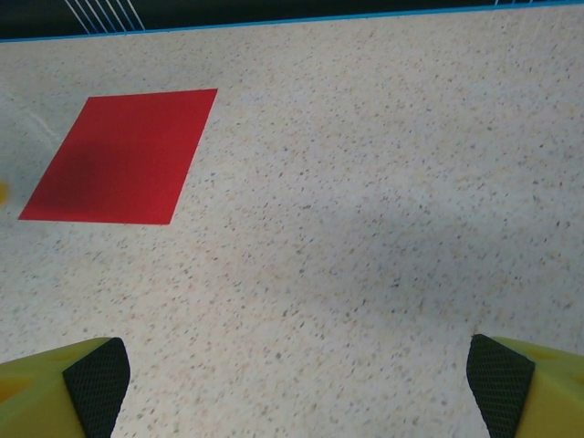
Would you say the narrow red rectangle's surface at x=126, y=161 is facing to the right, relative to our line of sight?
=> No.
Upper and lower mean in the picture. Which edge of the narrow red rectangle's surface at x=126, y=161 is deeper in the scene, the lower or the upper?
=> The upper edge.
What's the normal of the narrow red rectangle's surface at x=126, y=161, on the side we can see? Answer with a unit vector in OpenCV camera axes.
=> (-0.20, -0.50, -0.84)
